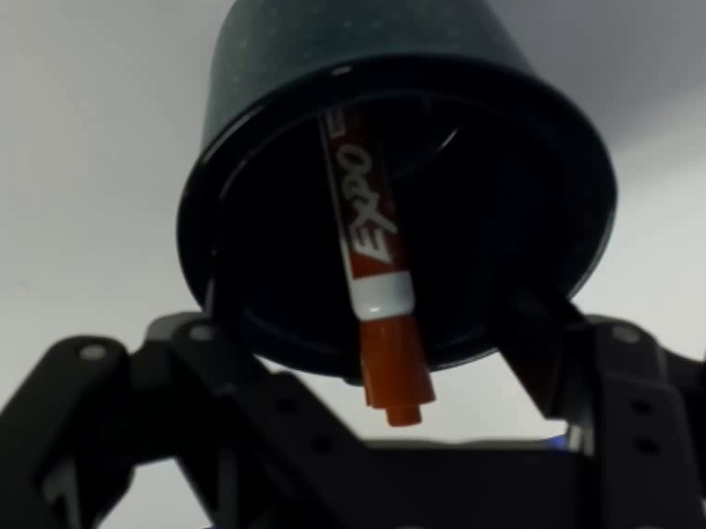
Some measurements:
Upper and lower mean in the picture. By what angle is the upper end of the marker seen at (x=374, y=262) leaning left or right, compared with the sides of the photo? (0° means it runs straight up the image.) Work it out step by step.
Ends: upper (x=346, y=107); lower (x=405, y=425)
Result: left by 11 degrees
